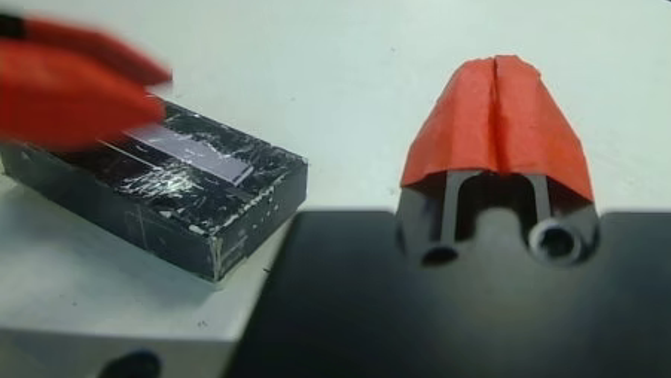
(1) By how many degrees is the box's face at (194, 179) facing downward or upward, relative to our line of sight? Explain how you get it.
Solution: Normal (right, down, forward): (0.02, -0.62, -0.78)
Result: Upward by 41 degrees
